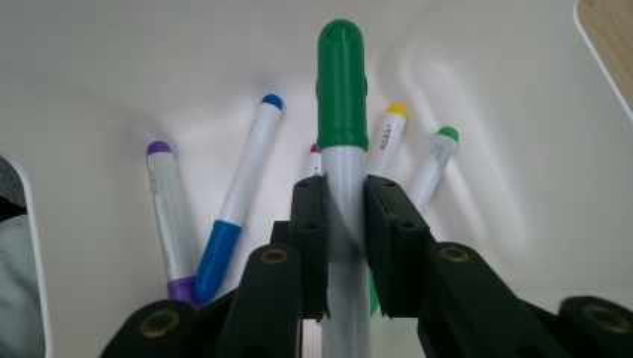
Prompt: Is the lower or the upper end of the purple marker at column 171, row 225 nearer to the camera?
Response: lower

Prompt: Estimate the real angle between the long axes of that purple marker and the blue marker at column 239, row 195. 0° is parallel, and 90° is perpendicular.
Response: 32°

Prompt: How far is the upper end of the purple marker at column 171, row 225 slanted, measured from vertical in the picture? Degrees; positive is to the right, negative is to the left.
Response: -10

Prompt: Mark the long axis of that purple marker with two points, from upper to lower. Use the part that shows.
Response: column 157, row 142 and column 186, row 311

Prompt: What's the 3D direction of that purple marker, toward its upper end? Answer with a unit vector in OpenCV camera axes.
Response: x=-0.26, y=-0.95, z=0.20

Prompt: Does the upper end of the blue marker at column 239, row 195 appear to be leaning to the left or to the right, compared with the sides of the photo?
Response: right

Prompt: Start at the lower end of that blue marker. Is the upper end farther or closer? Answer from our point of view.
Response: farther

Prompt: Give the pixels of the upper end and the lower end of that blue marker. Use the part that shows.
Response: column 277, row 96 and column 199, row 302

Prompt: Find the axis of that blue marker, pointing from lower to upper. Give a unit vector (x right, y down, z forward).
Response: x=0.29, y=-0.92, z=0.26

